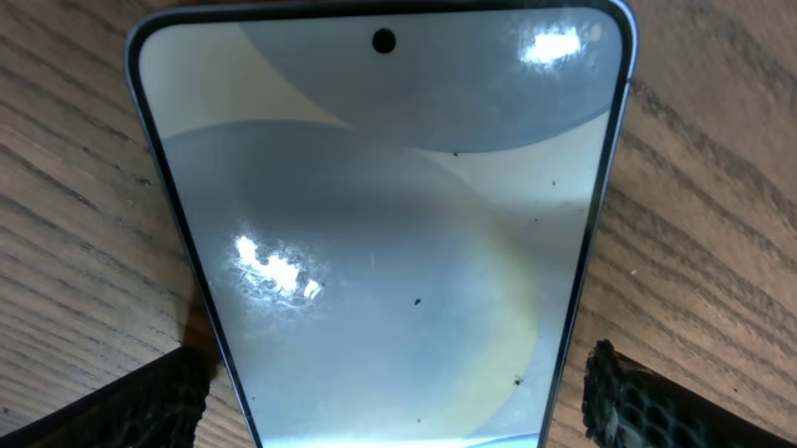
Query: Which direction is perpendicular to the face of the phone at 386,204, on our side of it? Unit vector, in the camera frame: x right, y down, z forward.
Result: x=0.05, y=0.48, z=-0.88
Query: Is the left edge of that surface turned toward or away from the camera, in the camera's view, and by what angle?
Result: 1 deg toward the camera
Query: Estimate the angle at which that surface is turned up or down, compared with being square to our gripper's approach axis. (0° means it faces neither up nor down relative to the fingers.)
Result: 3 deg down
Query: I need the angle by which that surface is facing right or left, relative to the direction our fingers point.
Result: 3 deg right
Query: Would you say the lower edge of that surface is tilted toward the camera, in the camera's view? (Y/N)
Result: N
